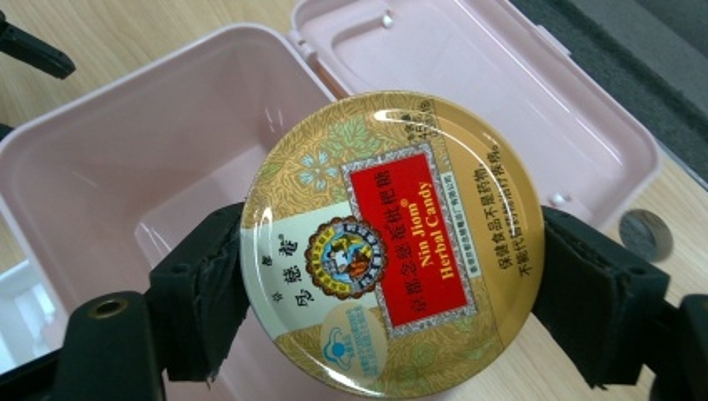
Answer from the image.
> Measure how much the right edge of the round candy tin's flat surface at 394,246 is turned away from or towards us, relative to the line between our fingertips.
away from us by 2 deg
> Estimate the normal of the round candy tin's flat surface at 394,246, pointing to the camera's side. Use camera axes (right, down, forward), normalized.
x=0.04, y=-0.05, z=-1.00
